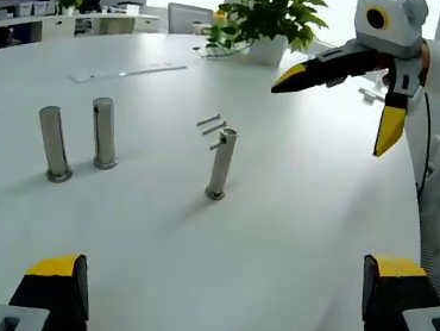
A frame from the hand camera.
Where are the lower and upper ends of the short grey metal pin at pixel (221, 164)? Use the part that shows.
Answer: (213, 199) and (229, 128)
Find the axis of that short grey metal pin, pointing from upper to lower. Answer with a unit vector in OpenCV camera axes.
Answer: [-0.18, 0.81, 0.55]
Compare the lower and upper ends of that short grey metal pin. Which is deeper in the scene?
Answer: the lower end
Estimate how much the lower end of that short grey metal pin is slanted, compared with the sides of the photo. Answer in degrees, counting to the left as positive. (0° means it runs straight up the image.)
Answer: 13
